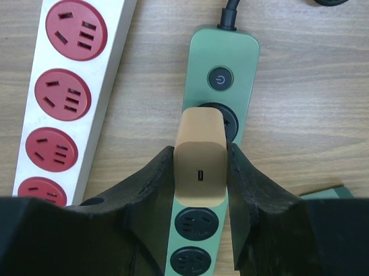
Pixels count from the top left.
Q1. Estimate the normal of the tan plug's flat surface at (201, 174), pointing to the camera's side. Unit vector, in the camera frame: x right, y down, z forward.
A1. x=-0.10, y=0.41, z=-0.91

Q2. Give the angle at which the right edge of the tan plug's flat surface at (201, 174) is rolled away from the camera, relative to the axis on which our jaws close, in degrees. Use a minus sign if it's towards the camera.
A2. 0

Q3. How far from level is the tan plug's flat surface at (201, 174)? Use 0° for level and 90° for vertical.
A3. 3°

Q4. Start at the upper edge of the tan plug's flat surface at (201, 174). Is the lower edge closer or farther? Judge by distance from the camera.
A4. Farther

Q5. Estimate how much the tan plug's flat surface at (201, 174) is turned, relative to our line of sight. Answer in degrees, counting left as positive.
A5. 3

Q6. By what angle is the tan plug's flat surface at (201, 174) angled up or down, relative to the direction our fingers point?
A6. Up by 30°

